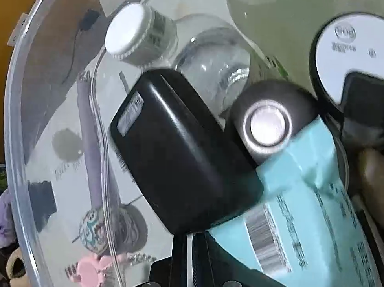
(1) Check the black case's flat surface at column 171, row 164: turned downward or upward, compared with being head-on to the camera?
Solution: downward
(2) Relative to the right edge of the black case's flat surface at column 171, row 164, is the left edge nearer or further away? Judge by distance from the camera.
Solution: further away
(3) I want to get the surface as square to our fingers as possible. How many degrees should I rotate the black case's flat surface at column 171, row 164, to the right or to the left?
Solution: turn it to the right by 36 deg
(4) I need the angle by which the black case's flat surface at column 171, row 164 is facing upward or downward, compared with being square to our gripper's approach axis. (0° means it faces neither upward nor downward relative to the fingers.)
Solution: downward by 2 deg
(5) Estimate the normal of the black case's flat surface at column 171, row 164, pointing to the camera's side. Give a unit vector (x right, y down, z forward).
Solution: x=-0.58, y=0.11, z=-0.81
